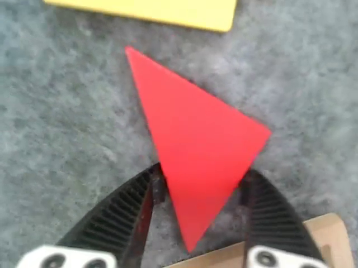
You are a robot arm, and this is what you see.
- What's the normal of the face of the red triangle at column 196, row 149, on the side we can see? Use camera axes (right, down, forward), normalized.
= x=0.03, y=0.27, z=-0.96
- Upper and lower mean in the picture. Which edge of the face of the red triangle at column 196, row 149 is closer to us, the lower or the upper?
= The upper edge.
